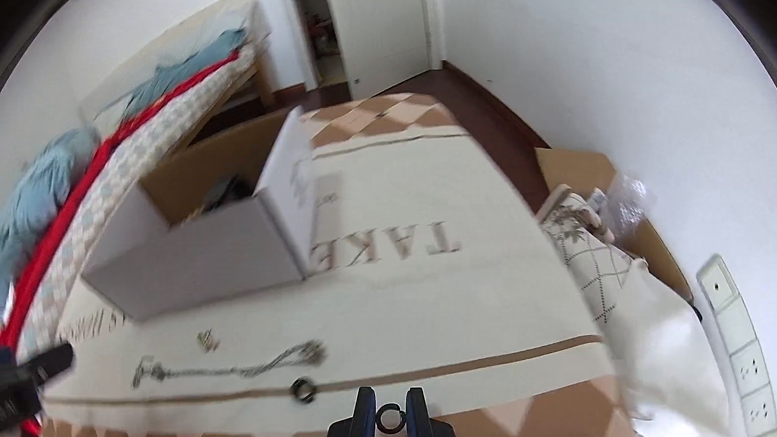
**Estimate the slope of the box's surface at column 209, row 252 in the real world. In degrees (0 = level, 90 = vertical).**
90°.

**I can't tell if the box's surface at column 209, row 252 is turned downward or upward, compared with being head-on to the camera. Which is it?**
Downward.

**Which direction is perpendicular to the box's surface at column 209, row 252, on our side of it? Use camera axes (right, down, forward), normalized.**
(0.12, 0.66, -0.74)

